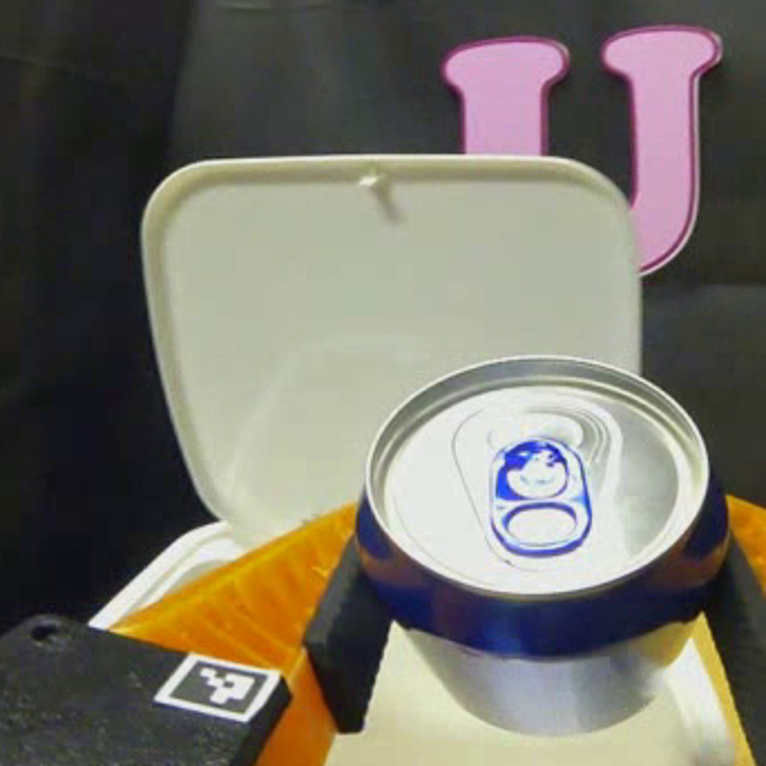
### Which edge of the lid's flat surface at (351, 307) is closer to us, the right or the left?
right

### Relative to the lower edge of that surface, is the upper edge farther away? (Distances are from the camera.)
no

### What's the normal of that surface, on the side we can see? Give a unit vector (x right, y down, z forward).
x=-0.22, y=0.43, z=-0.88

